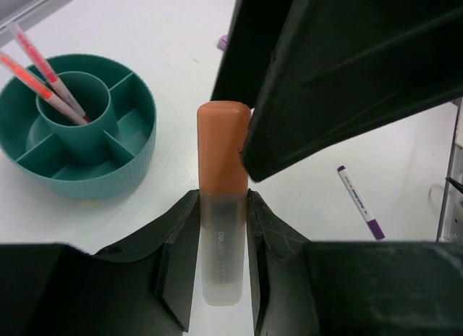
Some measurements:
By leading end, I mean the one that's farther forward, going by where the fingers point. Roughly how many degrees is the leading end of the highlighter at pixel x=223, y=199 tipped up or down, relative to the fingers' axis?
Up by 61°.
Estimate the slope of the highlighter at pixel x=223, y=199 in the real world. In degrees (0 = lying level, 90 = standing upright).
43°.
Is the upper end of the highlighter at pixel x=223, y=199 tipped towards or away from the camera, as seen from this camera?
Towards the camera.
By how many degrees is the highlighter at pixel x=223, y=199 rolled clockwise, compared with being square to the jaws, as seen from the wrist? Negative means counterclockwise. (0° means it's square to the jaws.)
1
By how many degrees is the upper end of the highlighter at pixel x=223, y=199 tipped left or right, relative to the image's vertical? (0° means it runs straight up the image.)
0°.
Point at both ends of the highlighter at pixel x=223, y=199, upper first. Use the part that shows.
x=223, y=101 and x=224, y=305
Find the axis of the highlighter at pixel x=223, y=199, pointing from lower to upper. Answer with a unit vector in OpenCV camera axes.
x=0.01, y=-0.93, z=-0.38
